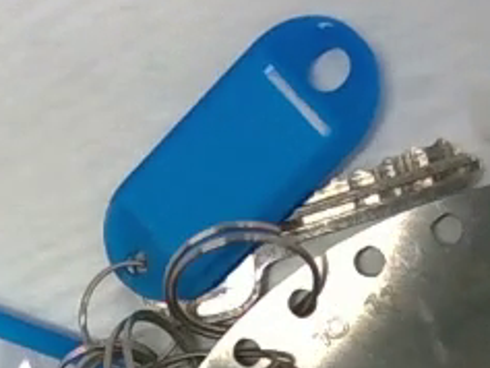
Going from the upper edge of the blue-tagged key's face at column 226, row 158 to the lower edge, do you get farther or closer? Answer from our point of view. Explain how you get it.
Normal (right, down, forward): [-0.26, -0.14, -0.96]
Result: closer
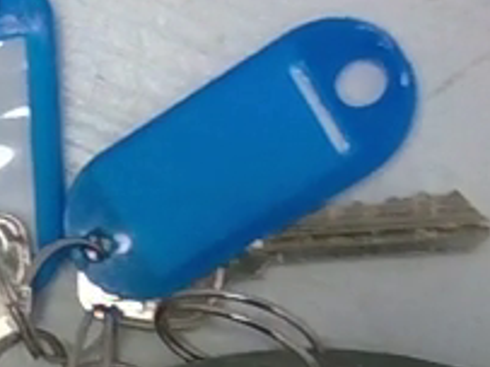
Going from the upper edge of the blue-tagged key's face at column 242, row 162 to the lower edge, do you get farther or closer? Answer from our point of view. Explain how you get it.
Normal (right, down, forward): [0.09, -0.12, -0.99]
Result: closer
